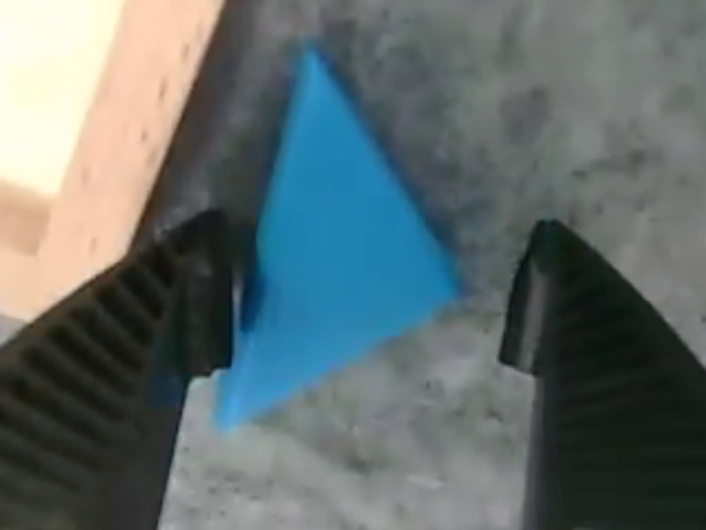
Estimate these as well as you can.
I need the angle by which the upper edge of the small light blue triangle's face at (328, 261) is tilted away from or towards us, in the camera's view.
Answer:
28° towards
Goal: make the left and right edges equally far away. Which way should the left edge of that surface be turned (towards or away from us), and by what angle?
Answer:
turn it 3° away from us
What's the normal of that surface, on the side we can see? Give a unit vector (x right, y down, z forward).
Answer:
[0.07, 0.47, -0.88]
